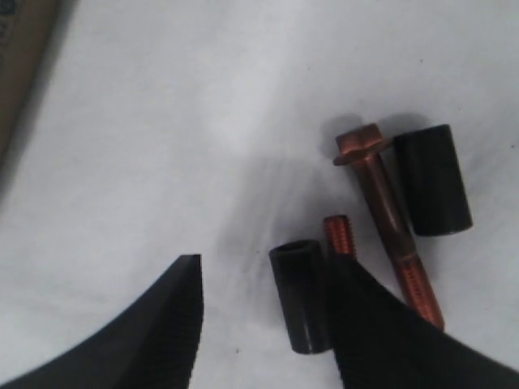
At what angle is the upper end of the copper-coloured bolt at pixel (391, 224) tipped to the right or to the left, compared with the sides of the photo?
21° to the left.
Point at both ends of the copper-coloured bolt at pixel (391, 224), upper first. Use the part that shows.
(355, 130) and (432, 331)
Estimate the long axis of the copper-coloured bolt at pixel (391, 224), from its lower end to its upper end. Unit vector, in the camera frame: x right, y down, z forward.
(-0.36, -0.93, -0.06)
